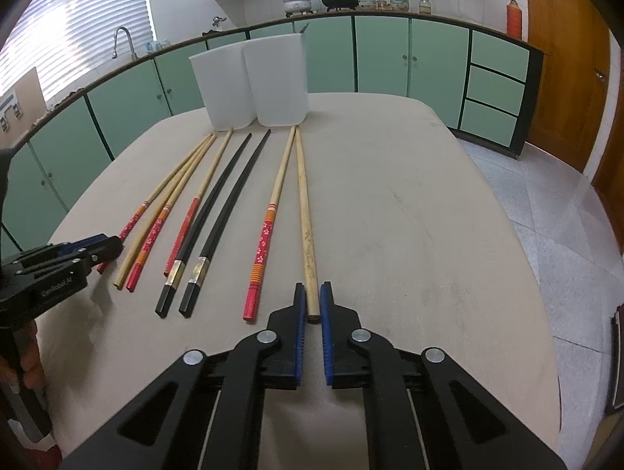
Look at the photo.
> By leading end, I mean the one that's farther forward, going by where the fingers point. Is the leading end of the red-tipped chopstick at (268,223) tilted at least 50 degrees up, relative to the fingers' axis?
No
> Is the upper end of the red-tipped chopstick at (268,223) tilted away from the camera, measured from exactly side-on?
Yes
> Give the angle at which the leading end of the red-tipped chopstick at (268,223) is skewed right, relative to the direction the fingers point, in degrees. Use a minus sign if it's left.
3
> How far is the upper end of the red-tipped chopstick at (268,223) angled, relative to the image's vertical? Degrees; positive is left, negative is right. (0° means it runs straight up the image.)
-13
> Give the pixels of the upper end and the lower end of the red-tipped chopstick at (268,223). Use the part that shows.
(294,126) and (248,321)
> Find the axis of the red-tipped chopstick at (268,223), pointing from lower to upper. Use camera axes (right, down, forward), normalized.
(0.05, -0.74, 0.67)
